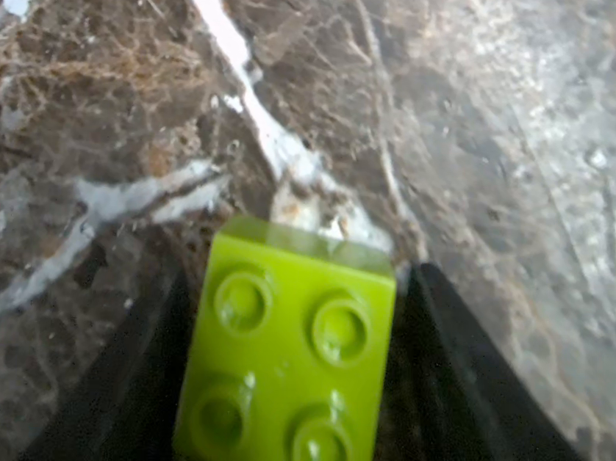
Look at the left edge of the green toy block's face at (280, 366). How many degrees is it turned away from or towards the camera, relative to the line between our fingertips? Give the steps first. Normal (right, down, forward): x=0.03, y=0.23, z=-0.97
Line between the fingertips: x=1.00, y=-0.01, z=0.03
Result: Away by 1 degree
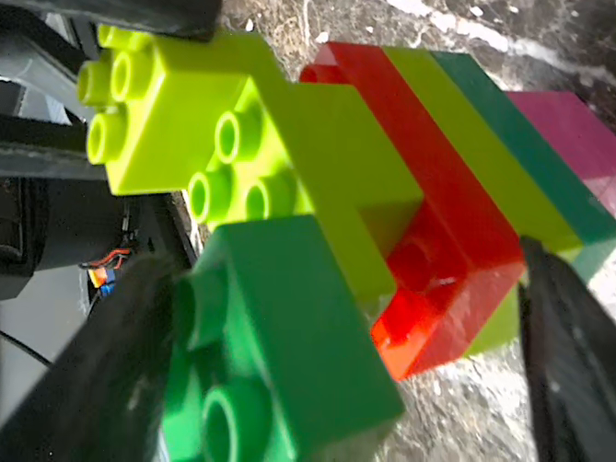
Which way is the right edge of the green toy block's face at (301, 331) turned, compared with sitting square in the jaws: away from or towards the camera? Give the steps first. Normal (right, down, forward): x=0.32, y=-0.64, z=-0.69
Line between the fingertips: x=1.00, y=0.02, z=-0.05
Result: Away
